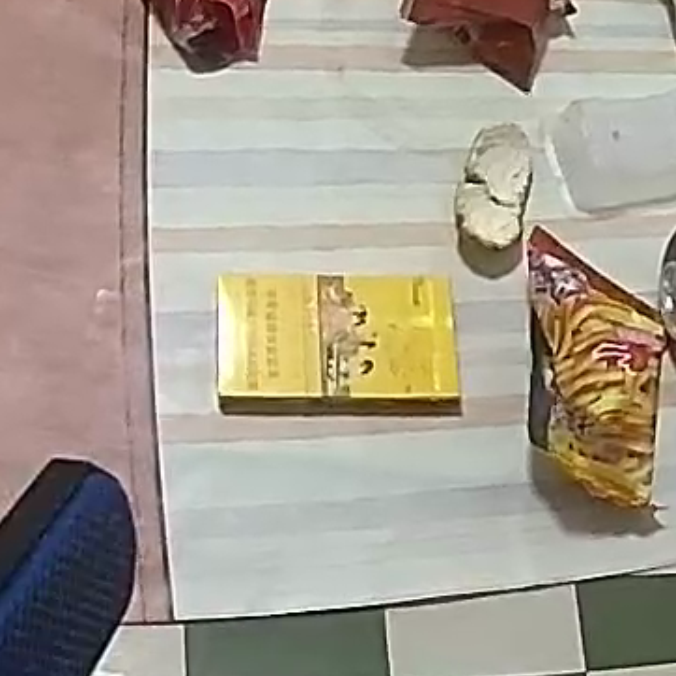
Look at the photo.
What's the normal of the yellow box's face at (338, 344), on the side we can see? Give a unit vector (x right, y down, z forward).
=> [0.11, -0.36, -0.93]
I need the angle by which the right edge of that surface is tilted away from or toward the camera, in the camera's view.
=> Away by 7°
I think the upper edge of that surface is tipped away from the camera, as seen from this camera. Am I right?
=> Yes
